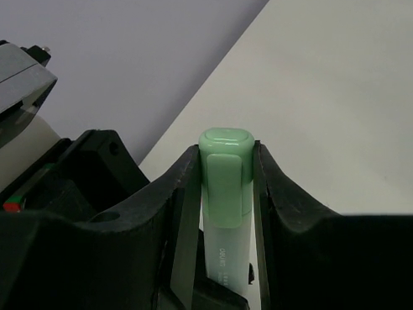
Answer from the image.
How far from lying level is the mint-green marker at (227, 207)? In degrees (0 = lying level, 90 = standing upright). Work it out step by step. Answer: Ends: upper (228, 128); lower (226, 295)
Axis, lower to upper (right, down, forward): [-0.03, -0.78, -0.62]
Up: [-0.63, -0.36, -0.68]
Result: 47 degrees
